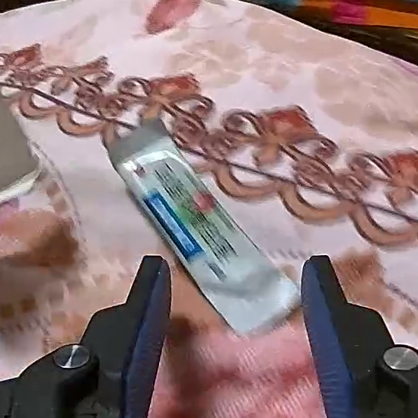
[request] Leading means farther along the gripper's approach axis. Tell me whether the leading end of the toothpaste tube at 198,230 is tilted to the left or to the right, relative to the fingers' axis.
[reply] Left
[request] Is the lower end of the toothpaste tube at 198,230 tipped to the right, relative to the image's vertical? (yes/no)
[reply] Yes
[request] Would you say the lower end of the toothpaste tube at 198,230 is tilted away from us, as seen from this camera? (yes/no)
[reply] No
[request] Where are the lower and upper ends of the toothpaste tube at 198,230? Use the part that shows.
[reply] 272,326 and 127,132
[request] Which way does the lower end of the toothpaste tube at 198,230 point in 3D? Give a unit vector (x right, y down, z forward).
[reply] x=0.57, y=0.74, z=-0.35
